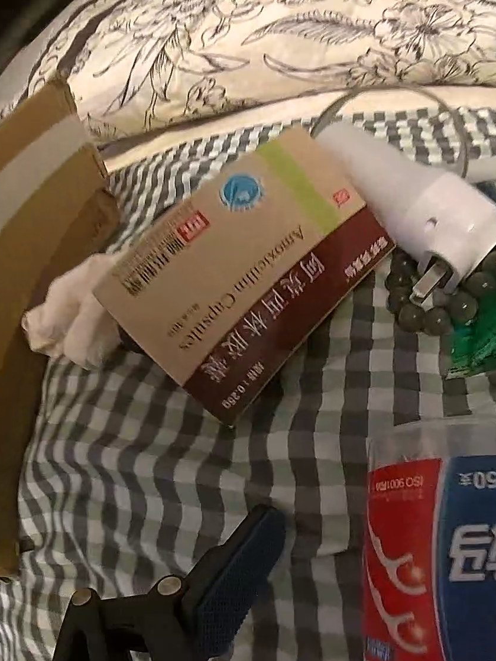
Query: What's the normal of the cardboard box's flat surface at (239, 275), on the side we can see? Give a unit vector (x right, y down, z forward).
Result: x=0.19, y=-0.05, z=-0.98
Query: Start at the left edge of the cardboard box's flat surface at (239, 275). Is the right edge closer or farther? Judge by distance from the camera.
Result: farther
